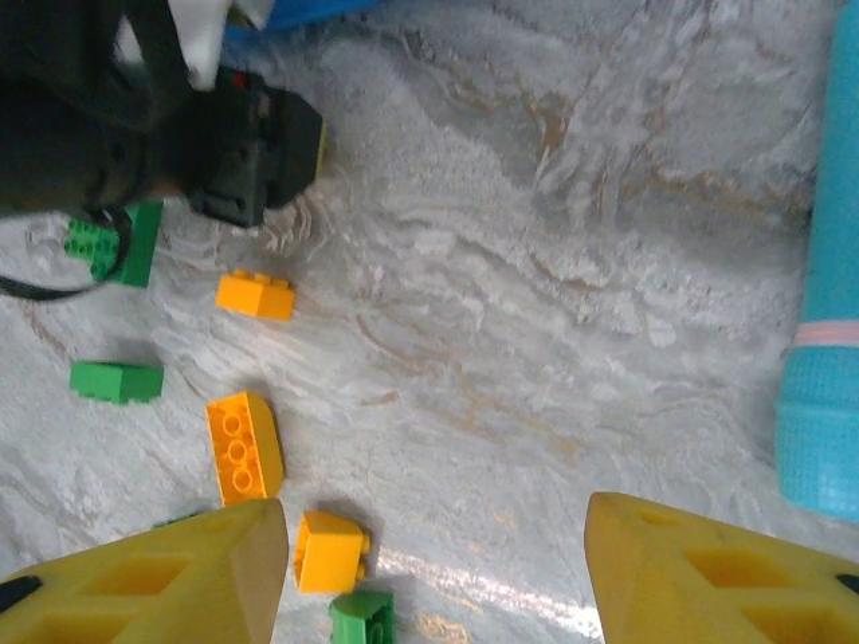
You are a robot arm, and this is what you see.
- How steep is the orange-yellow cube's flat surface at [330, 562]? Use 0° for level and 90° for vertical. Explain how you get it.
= Normal (right, down, forward): (0.34, 0.05, -0.94)
Up: (-0.37, -0.09, -0.92)
Result: 42°
